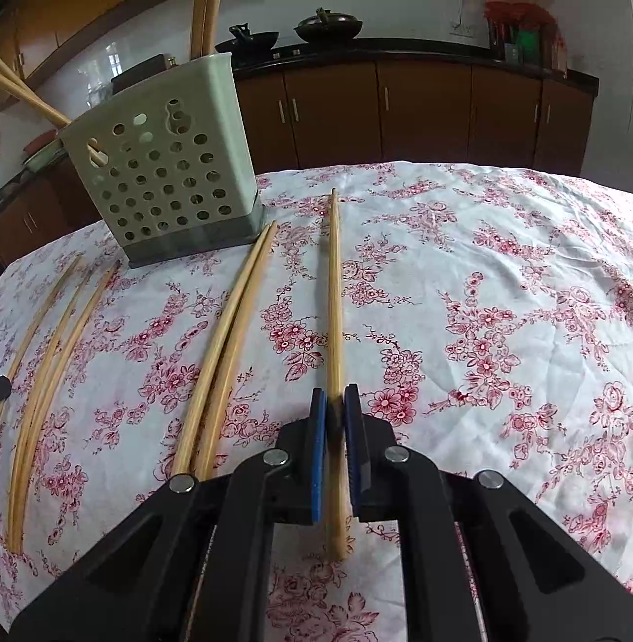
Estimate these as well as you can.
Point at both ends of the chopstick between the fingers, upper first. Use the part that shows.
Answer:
(334, 188) and (336, 560)
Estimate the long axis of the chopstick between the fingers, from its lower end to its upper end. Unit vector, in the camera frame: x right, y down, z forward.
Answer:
(0.03, -0.77, 0.64)
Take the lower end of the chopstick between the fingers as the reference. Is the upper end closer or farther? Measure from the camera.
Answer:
Farther.
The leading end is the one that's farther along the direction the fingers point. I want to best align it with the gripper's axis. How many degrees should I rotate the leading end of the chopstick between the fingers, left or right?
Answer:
0°.
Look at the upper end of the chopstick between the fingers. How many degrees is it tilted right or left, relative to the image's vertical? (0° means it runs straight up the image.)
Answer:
0°.
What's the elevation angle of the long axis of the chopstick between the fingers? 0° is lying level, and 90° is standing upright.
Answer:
1°.
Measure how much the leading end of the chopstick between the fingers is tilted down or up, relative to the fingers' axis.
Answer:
36° up.
